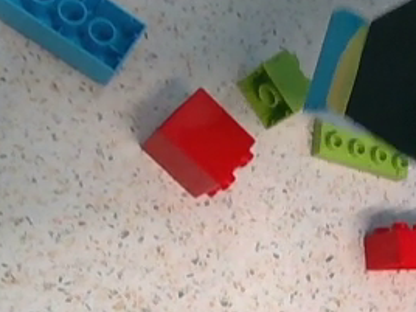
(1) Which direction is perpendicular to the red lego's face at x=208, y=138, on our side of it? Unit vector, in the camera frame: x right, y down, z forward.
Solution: [0.37, -0.24, -0.90]
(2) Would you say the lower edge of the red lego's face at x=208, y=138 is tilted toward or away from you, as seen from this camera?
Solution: toward
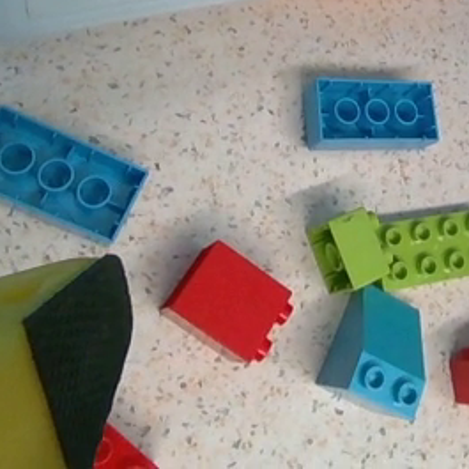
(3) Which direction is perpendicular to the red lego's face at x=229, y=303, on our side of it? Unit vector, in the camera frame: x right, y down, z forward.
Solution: [0.21, -0.12, -0.97]
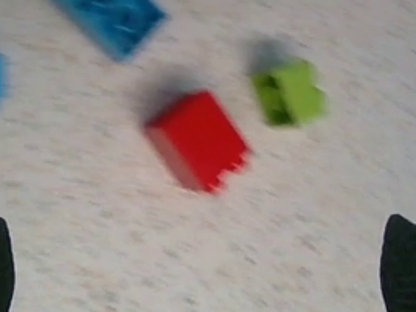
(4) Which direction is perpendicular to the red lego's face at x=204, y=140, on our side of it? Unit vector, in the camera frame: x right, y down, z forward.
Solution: [0.40, 0.01, -0.92]
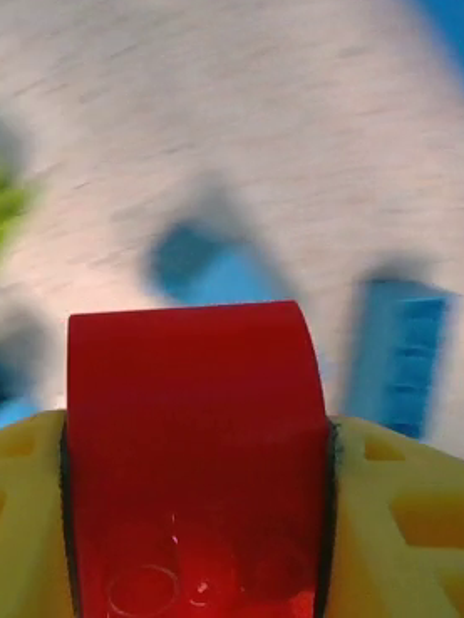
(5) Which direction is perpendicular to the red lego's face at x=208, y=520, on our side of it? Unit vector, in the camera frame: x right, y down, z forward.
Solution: [0.15, 0.20, -0.97]
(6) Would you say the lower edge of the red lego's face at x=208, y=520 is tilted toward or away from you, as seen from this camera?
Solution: away
